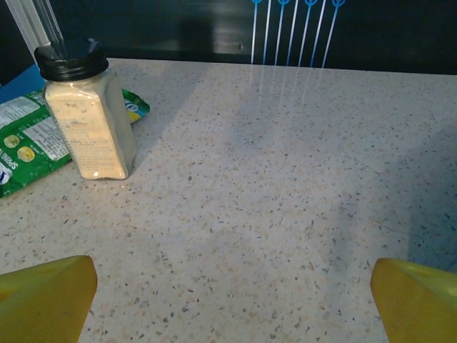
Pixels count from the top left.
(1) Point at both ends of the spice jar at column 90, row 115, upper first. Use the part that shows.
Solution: column 63, row 39 and column 114, row 182
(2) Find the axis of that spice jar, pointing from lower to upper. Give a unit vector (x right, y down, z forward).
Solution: (0.01, -0.75, -0.66)
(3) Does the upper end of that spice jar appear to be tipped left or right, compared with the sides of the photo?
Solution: Left
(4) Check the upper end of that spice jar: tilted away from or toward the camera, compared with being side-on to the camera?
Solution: Toward
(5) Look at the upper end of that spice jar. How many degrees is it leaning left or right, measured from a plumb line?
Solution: 1° right
